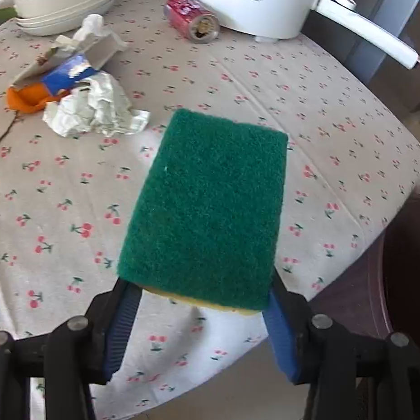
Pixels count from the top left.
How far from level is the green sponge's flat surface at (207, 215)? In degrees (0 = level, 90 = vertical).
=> 6 deg
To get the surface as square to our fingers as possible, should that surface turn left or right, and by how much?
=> turn it left by 2 deg
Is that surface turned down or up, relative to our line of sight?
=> up
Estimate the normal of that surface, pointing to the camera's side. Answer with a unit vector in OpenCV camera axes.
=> [0.08, -0.39, -0.92]
